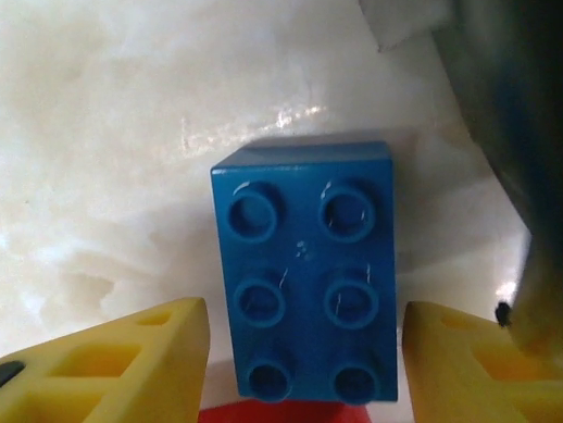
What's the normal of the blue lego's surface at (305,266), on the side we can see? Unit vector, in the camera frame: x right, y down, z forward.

(-0.20, 0.31, -0.93)

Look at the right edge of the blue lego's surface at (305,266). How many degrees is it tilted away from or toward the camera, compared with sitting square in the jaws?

toward the camera by 9 deg

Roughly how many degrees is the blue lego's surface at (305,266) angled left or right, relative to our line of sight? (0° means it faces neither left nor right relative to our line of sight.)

left by 9 deg

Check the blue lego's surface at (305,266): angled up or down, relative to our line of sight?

down

